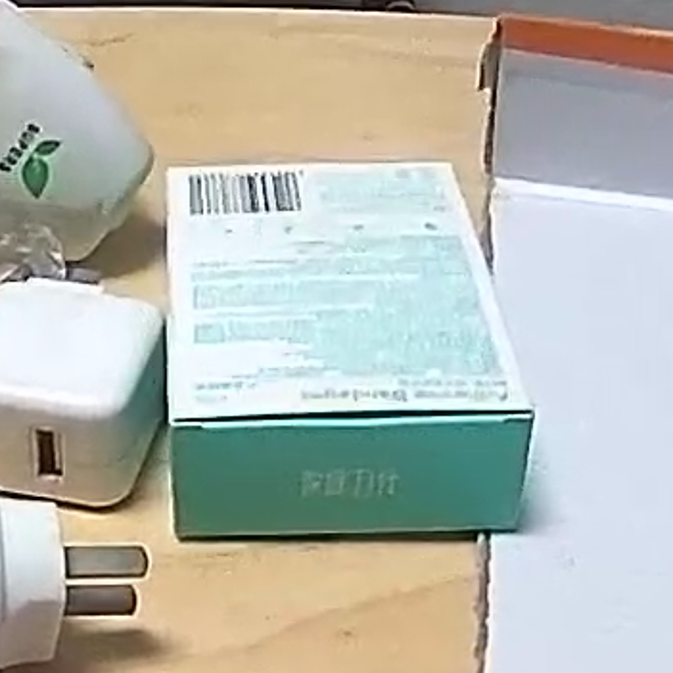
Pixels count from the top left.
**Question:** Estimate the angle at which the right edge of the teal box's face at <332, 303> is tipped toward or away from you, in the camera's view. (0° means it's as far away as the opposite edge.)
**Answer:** 3 degrees away

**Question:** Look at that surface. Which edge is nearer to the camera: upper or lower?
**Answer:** lower

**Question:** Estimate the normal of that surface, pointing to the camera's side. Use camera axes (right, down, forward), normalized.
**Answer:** x=0.03, y=-0.82, z=-0.57

